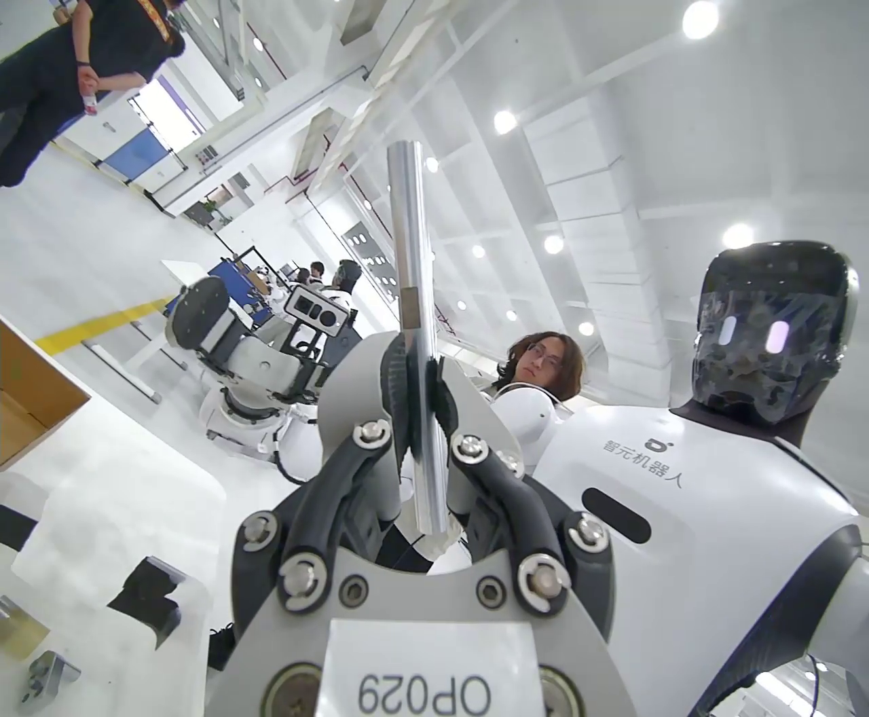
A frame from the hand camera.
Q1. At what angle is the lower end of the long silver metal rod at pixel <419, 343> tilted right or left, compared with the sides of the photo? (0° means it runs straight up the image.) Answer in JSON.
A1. {"direction": "right", "degrees": 4}

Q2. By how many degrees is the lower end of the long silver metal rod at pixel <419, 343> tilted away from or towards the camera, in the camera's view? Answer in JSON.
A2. {"direction": "away", "degrees": 8}

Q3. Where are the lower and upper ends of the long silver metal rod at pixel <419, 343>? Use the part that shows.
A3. <434, 534> and <404, 141>

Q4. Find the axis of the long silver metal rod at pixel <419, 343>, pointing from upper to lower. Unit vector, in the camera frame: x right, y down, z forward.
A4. (0.07, 0.99, 0.14)

